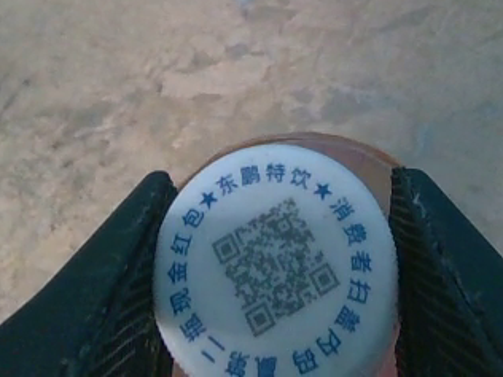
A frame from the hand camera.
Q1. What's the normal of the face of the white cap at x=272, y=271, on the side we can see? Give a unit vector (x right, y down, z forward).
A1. x=-0.08, y=-0.22, z=-0.97

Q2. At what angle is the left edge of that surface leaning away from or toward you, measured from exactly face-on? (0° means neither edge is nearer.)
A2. 3° away

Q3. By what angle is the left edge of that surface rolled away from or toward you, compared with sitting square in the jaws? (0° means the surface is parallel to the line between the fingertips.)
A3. 1° away

